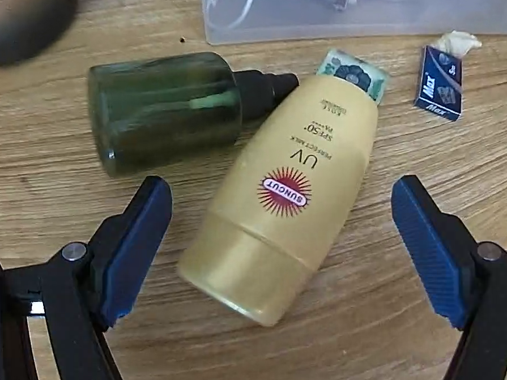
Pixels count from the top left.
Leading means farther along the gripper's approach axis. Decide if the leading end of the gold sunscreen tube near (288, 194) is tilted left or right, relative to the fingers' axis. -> Right
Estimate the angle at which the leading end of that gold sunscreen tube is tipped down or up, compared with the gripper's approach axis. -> 34 degrees up
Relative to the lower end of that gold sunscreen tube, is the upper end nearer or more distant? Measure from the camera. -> More distant
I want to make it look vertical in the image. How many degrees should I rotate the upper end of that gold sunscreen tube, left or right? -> Turn it 27 degrees left
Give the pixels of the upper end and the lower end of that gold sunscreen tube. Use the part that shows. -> (344, 80) and (227, 306)
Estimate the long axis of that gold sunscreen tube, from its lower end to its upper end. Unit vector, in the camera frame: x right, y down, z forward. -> (0.47, -0.82, 0.34)
